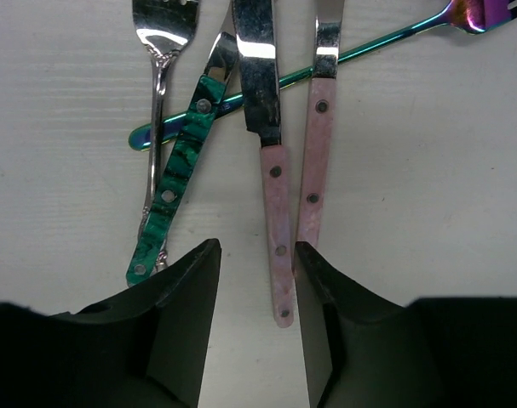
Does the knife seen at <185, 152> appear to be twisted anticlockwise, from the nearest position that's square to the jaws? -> No
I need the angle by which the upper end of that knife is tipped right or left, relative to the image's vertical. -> Right by 22 degrees
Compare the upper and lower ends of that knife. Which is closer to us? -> Upper
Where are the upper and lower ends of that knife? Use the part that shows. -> <242, 11> and <133, 286>
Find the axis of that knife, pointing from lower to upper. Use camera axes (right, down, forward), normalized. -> [0.42, -0.85, -0.30]
